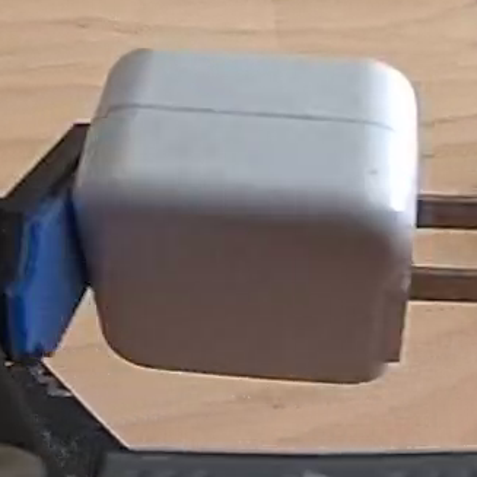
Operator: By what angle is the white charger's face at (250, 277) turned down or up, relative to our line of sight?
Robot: Down by 49°
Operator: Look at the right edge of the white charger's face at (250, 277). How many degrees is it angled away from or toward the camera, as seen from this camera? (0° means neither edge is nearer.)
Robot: Toward the camera by 10°
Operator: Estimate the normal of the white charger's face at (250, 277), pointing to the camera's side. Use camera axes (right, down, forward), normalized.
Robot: [-0.12, 0.73, -0.67]
